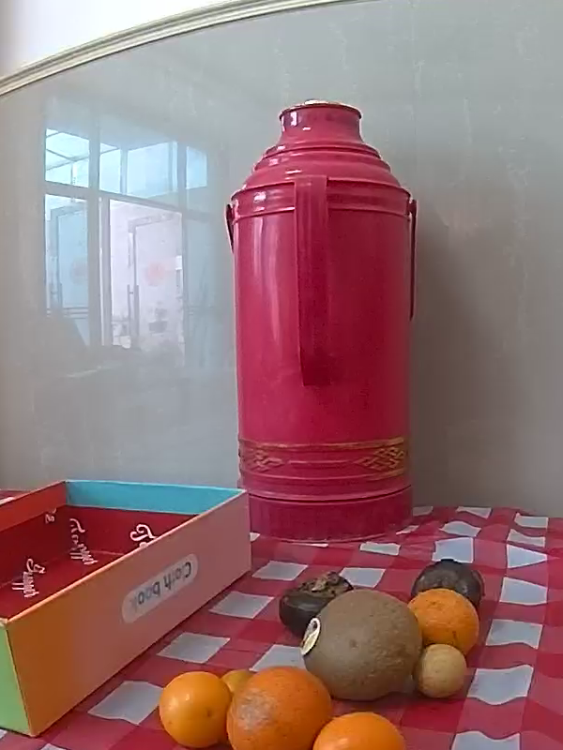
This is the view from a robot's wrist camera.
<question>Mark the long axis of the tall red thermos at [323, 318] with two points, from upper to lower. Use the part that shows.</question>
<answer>[315, 100] and [333, 539]</answer>
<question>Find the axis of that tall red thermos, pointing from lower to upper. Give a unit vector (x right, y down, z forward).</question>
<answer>x=-0.06, y=-1.00, z=-0.07</answer>
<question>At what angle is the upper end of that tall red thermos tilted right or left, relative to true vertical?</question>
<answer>Left by 2 deg.</answer>
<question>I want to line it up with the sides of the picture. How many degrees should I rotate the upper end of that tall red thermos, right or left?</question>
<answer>Turn it right by 2 deg.</answer>
